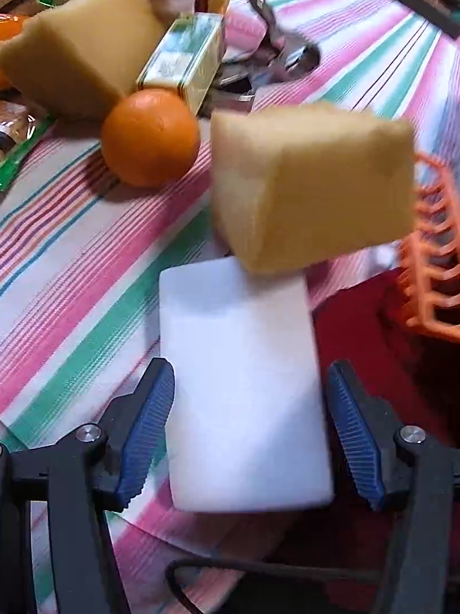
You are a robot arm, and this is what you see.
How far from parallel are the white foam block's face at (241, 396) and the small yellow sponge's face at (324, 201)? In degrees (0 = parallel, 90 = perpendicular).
56°.
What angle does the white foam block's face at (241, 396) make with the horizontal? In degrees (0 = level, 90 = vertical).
18°.
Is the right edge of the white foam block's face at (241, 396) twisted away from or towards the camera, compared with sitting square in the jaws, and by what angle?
4° towards.
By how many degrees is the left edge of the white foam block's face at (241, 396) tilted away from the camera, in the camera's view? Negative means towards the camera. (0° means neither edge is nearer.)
5
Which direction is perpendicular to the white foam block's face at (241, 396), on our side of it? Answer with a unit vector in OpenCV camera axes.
[-0.12, -0.33, -0.94]
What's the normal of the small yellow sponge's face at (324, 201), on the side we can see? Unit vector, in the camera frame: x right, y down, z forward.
[0.25, 0.53, -0.81]
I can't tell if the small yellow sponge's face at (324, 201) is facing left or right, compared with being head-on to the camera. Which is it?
Right.
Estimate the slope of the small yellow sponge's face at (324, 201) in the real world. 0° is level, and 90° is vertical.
50°.
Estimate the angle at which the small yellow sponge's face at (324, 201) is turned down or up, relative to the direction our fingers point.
12° down.
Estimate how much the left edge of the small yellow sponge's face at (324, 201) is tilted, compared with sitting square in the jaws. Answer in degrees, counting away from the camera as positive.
-17
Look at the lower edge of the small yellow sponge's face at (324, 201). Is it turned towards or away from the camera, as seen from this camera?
Away.
